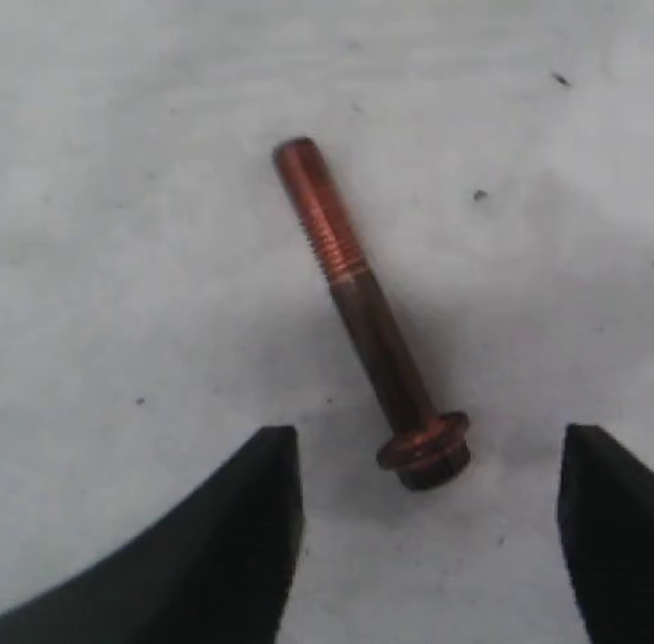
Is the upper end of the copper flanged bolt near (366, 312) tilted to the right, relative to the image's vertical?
no
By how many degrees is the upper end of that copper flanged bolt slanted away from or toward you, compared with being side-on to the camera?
2° toward
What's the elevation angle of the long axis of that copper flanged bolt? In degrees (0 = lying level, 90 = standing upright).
5°
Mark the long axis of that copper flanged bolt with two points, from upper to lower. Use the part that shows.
(287, 141) and (443, 482)
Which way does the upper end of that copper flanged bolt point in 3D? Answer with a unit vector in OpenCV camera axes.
[-0.42, -0.91, -0.02]
